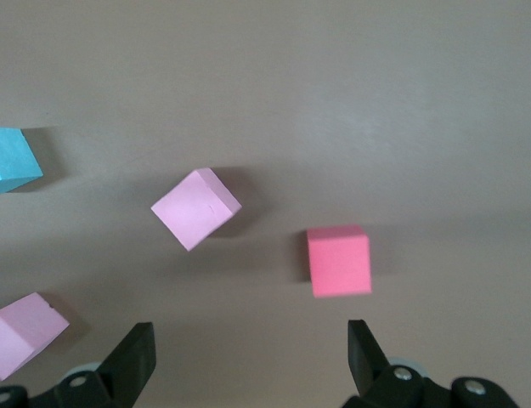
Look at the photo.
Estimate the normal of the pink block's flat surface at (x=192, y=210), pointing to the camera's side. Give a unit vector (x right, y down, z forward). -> [-0.08, 0.13, -0.99]
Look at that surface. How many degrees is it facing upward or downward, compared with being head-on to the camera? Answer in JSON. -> {"direction": "down", "degrees": 9}
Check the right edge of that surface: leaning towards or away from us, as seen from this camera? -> towards
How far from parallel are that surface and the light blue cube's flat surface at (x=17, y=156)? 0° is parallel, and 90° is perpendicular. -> 88 deg
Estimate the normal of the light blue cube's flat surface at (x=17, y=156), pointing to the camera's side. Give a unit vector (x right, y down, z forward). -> [0.91, -0.38, -0.17]
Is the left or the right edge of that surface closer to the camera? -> left
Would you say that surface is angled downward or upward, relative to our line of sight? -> up
